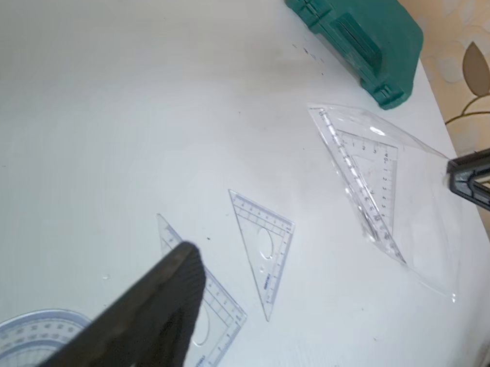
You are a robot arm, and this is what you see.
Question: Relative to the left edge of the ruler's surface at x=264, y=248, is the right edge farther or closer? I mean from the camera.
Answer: Farther.

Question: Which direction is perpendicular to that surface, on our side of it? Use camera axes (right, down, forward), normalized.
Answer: [0.45, -0.16, -0.88]

